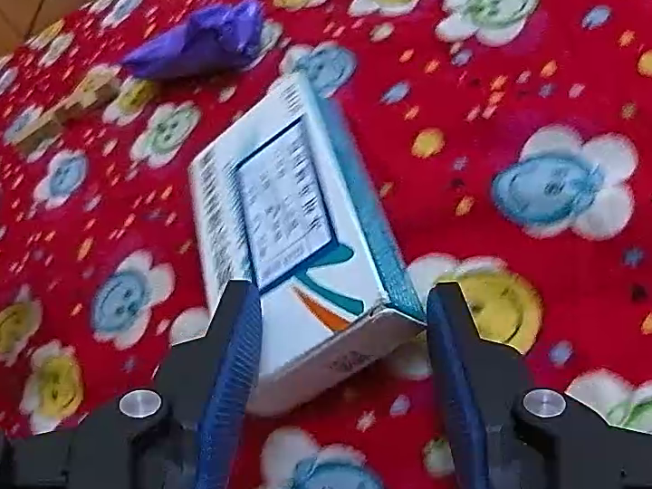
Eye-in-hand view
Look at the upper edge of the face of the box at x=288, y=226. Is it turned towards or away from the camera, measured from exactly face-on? away
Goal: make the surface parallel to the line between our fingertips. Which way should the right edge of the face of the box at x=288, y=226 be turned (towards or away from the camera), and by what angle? turn it away from the camera by 32 deg
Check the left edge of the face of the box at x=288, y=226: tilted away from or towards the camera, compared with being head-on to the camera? away
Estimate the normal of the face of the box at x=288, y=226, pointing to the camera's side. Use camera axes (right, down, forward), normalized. x=-0.55, y=-0.40, z=-0.73
